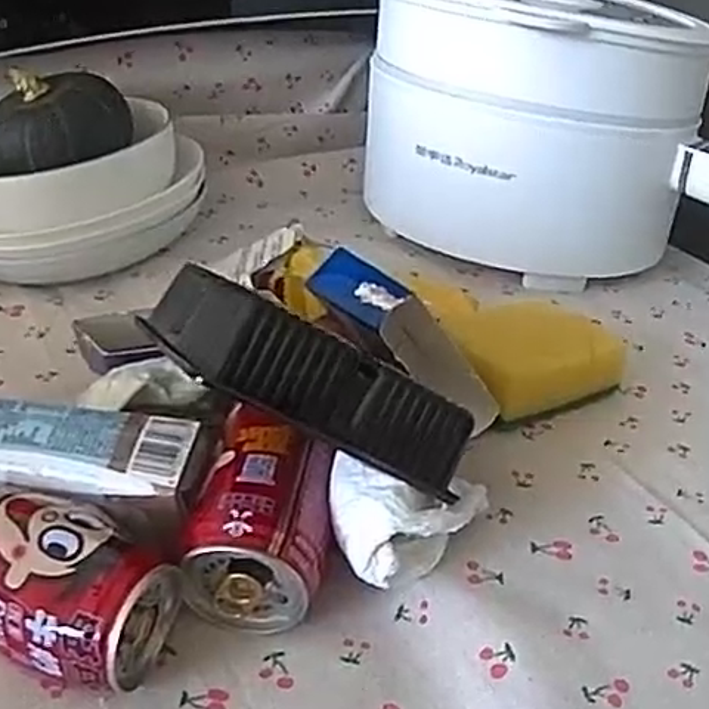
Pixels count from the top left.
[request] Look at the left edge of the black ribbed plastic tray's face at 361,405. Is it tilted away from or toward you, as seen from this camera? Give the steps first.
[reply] Normal (right, down, forward): [0.55, -0.02, -0.84]
Result: Toward
